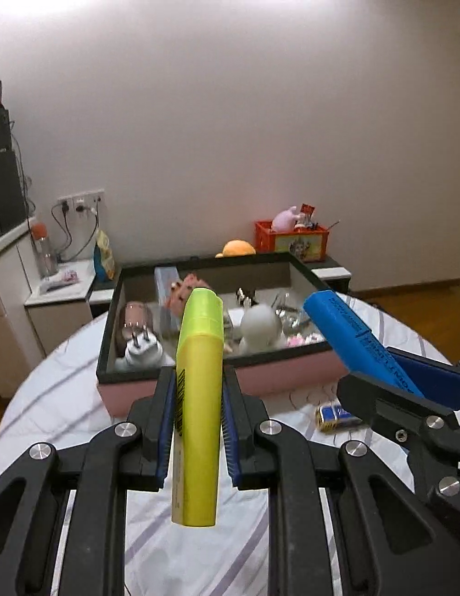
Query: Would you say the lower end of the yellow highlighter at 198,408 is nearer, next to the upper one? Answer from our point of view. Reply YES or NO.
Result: YES
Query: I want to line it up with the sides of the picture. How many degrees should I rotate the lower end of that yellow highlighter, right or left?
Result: Turn it right by 2°.
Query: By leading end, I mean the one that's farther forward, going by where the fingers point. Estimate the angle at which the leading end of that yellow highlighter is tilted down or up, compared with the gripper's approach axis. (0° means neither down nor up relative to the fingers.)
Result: Up by 41°.
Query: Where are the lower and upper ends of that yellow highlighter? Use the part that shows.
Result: 193,527 and 202,288
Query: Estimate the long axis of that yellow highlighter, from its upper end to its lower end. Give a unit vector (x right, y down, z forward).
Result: x=0.03, y=0.82, z=-0.56
